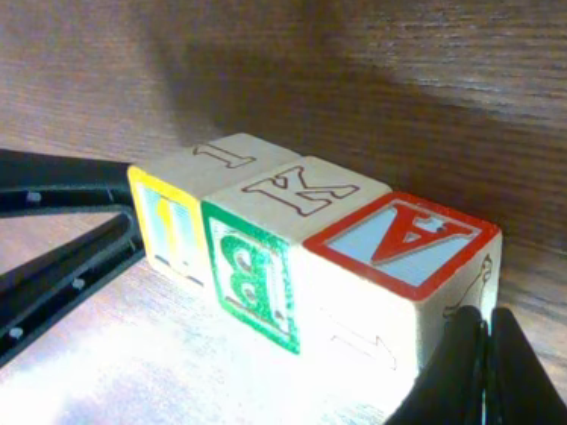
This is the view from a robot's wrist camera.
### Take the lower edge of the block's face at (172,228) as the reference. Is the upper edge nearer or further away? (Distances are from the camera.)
Nearer.

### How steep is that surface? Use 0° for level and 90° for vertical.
1°.

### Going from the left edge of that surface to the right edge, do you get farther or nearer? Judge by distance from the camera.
Nearer.

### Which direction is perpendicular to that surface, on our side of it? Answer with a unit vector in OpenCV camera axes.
(-0.76, 0.36, -0.54)

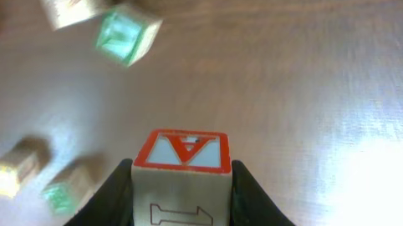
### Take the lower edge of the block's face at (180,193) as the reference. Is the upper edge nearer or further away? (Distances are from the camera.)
Nearer.

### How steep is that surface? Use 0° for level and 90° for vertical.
8°.

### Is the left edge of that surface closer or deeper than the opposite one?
Deeper.

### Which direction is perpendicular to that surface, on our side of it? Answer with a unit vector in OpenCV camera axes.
(-0.07, 0.39, -0.92)

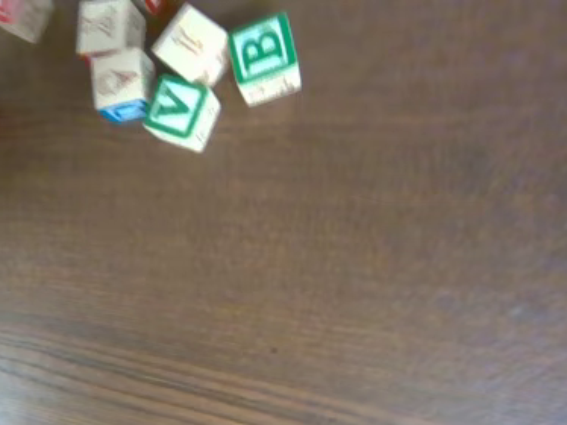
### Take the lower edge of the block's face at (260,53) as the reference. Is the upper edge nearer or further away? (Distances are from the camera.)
Further away.

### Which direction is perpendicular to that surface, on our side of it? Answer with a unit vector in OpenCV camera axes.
(-0.07, -0.07, -0.99)

